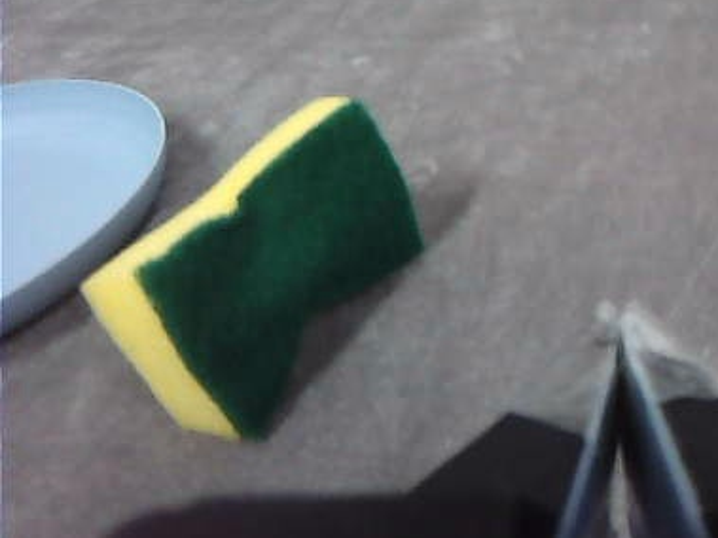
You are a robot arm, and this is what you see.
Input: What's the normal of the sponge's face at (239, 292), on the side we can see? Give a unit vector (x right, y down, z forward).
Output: x=0.84, y=0.11, z=-0.54
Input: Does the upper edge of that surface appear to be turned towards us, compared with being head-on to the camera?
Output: Yes.
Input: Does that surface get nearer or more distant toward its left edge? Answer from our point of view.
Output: Nearer.
